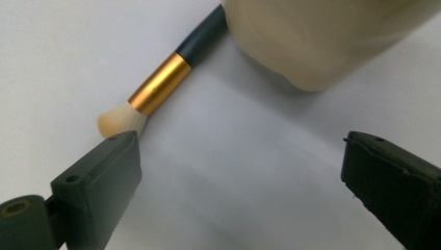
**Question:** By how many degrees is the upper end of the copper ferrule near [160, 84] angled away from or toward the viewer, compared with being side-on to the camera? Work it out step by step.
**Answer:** Ends: upper [183, 59]; lower [137, 110]
Axis, lower to upper (right, down, forward): x=0.65, y=-0.76, z=0.06
Result: 1 deg away from the viewer

